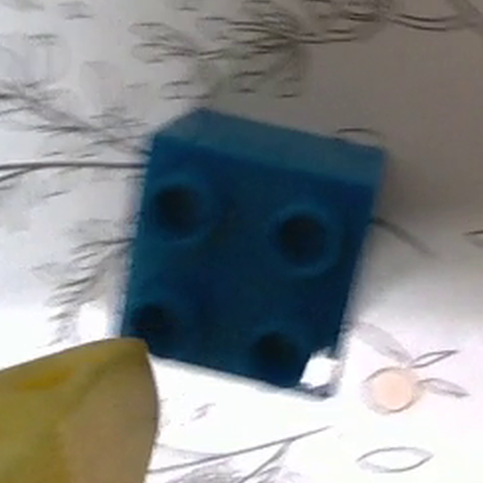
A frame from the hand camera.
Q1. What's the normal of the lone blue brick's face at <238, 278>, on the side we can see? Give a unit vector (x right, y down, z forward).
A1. [-0.20, 0.34, -0.92]

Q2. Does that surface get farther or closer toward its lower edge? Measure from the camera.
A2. farther

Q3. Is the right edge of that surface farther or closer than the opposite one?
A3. closer

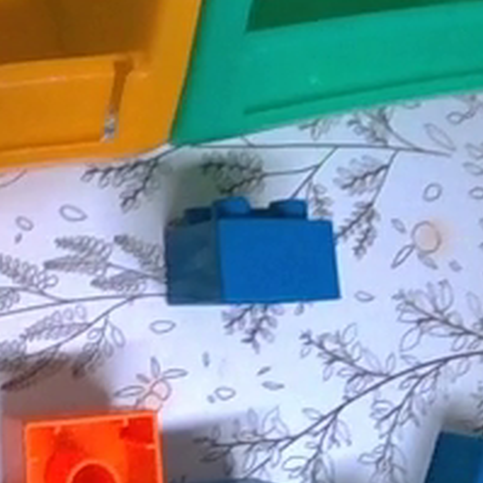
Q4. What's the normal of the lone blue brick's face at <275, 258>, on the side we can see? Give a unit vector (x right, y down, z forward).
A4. [0.47, -0.08, -0.88]

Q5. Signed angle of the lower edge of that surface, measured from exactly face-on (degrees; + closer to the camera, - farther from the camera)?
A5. 5

